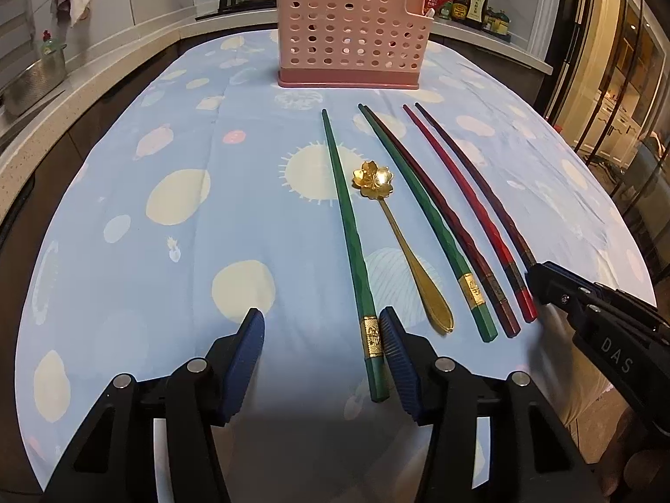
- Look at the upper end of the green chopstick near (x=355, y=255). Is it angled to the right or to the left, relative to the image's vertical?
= left
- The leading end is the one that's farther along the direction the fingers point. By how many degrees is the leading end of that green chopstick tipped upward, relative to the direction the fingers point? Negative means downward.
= 39
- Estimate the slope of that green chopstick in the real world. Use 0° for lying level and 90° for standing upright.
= 1°
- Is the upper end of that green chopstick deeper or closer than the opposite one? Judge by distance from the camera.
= deeper
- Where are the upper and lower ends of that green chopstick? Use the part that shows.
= (x=323, y=109) and (x=381, y=401)
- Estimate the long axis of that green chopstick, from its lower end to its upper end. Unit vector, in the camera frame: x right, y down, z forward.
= [-0.13, -0.83, 0.55]
